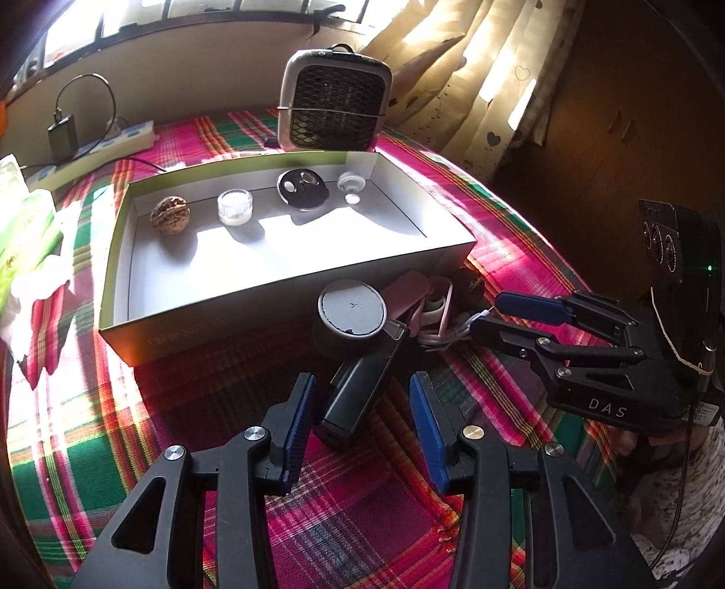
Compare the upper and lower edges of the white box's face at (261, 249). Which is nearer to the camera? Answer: the lower edge
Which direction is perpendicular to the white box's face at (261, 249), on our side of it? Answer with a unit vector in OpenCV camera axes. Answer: [0.25, -0.62, -0.74]
